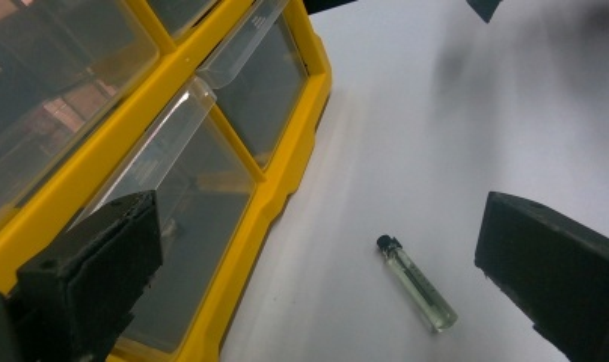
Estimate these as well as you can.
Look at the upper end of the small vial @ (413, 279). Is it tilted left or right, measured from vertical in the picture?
Left.

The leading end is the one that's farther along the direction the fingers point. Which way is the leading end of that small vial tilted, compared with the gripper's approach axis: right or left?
Left.

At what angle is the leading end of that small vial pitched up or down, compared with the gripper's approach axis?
22° up.

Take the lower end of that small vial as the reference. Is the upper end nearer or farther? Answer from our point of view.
Farther.

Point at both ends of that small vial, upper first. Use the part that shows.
(380, 237) and (449, 327)

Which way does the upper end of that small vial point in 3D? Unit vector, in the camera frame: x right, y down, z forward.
[-0.39, -0.59, 0.71]

